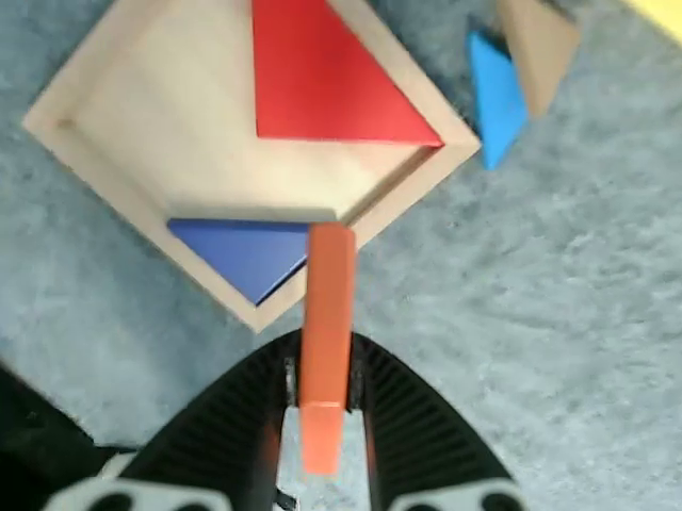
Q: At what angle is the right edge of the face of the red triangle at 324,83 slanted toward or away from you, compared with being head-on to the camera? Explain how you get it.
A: Normal (right, down, forward): (-0.04, 0.37, -0.93)
Result: toward me by 4°
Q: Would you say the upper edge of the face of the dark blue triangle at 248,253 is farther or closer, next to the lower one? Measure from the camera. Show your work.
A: Normal (right, down, forward): (-0.05, 0.36, -0.93)
Result: closer
